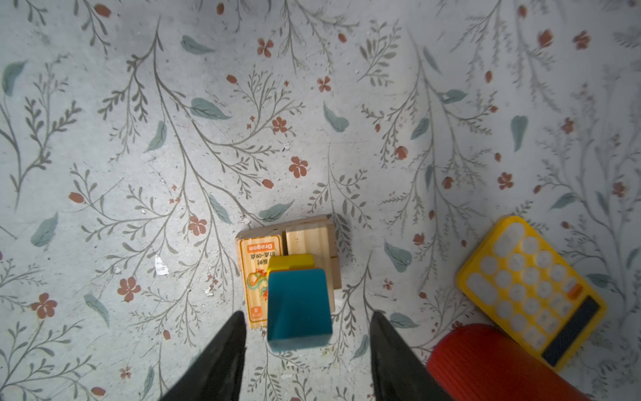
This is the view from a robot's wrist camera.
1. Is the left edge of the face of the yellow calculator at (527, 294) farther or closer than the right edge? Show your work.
Normal (right, down, forward): [0.12, 0.07, -0.99]
Result: Closer.
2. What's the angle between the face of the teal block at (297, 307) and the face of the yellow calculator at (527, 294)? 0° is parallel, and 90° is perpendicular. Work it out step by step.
Normal (right, down, forward): [-0.01, -0.62, -0.79]
Other normal: [0.12, 0.07, -0.99]
Result: 43 degrees.
